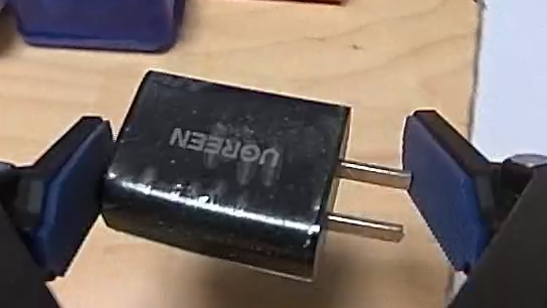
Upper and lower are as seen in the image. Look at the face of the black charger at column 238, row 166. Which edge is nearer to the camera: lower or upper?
the lower edge

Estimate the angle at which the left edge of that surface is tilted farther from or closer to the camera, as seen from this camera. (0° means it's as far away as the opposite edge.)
farther from the camera by 4 degrees

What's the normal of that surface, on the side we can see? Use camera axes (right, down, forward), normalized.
[-0.03, -0.48, -0.88]

